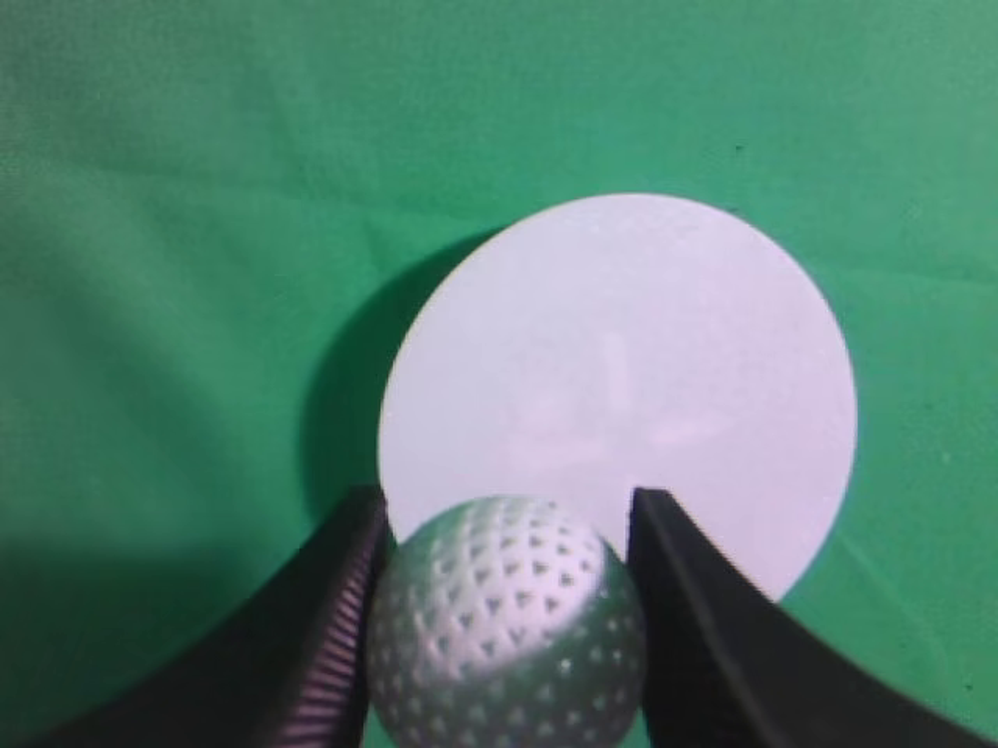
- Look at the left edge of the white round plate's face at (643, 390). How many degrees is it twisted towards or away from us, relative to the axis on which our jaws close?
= Towards by 4°.
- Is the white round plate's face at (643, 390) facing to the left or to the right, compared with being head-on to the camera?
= Right.
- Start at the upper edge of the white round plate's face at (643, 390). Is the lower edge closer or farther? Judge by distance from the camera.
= Farther.
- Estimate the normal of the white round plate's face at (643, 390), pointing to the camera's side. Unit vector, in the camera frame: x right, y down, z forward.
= x=0.07, y=0.16, z=-0.98
